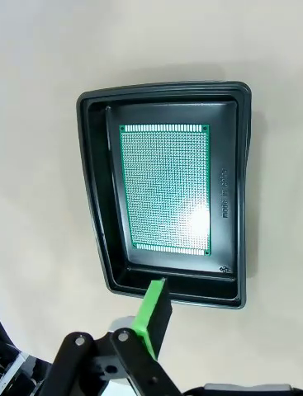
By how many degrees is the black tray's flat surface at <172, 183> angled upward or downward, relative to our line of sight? Down by 18°.
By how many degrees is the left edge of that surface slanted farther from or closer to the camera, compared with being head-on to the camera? Farther by 19°.
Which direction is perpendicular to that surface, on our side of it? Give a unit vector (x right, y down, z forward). x=-0.38, y=0.34, z=-0.86
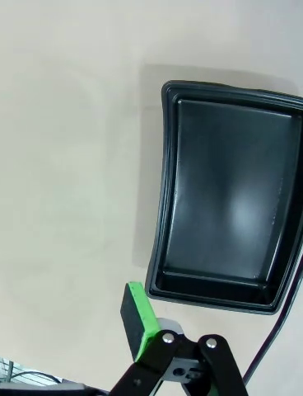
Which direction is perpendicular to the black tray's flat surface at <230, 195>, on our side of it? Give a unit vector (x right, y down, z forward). x=-0.10, y=0.32, z=-0.94
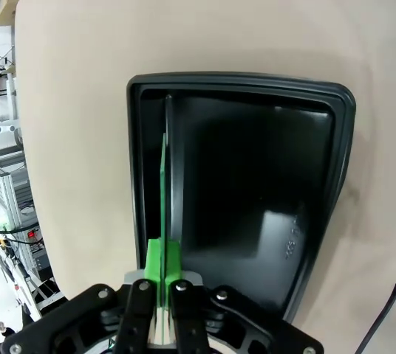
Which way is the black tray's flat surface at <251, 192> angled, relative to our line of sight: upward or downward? Down.
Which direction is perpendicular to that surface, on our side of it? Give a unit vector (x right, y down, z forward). x=-0.57, y=0.27, z=-0.78
